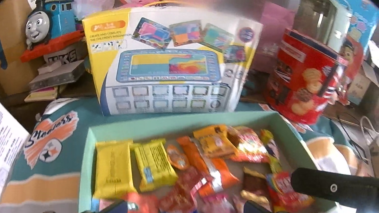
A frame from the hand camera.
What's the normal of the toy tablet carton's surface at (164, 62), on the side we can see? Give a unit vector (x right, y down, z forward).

[0.12, 0.63, -0.76]

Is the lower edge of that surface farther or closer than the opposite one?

farther

